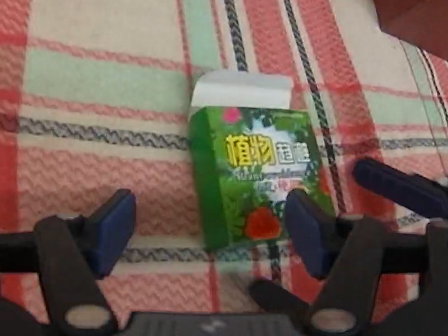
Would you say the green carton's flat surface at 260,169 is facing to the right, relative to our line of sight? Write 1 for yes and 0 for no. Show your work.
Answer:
Normal (right, down, forward): [0.41, -0.32, -0.86]
Result: 1
